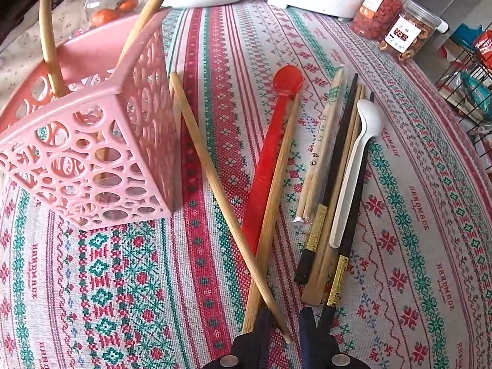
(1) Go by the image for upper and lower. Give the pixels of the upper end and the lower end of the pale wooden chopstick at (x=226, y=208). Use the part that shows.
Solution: (x=172, y=72) and (x=290, y=342)
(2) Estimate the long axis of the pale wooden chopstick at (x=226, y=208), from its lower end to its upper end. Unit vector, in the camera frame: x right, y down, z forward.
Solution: (-0.39, -0.82, 0.42)
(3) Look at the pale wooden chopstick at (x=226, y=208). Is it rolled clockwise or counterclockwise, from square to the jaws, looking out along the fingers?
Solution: CCW
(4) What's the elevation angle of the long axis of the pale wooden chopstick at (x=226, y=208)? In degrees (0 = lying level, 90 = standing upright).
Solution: 1 deg
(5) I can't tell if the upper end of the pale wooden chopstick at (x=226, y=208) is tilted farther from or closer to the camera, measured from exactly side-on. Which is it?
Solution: Farther
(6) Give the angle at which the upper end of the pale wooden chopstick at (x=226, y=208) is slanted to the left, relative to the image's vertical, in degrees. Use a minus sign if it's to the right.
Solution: 24
